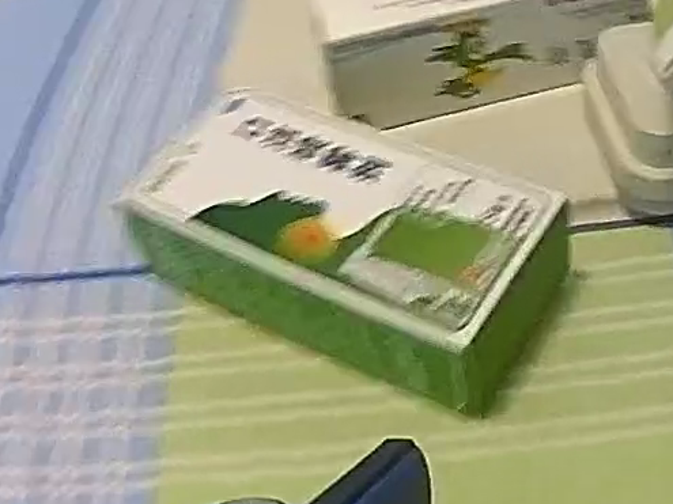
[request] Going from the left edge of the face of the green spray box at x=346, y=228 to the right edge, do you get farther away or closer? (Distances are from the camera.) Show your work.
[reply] Normal (right, down, forward): (-0.17, -0.65, -0.74)
Result: closer
